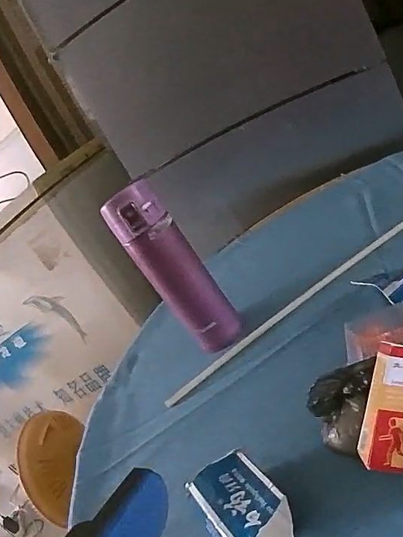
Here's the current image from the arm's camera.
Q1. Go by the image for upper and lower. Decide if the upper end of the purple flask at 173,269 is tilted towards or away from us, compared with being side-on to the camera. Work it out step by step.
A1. Ends: upper 120,190; lower 229,347
Axis, lower to upper (right, down, forward): x=-0.52, y=-0.77, z=-0.37
Result: Towards

